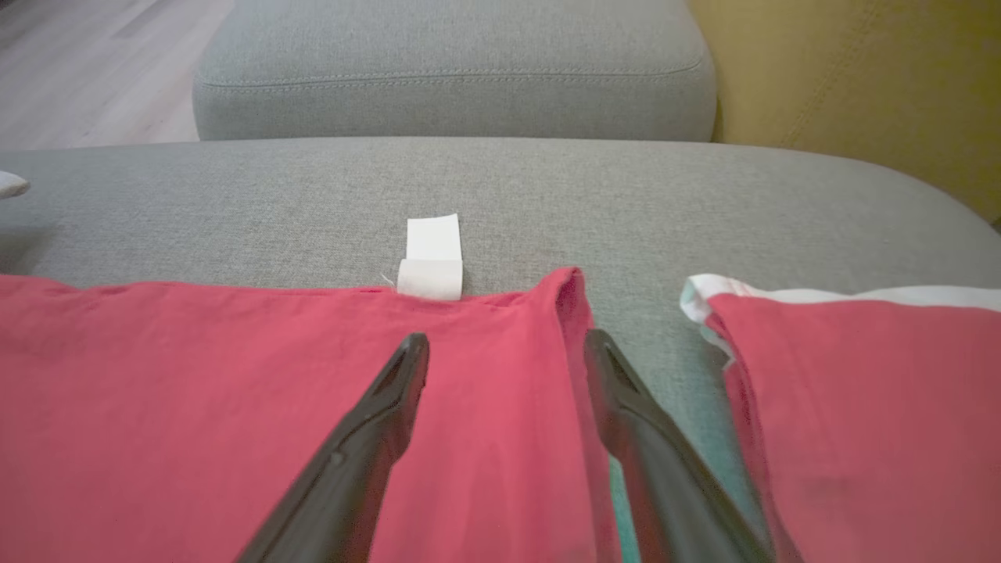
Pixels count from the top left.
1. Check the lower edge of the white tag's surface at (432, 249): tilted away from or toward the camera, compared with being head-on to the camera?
toward the camera
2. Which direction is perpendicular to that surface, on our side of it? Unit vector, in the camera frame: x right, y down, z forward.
x=0.01, y=-0.69, z=-0.72
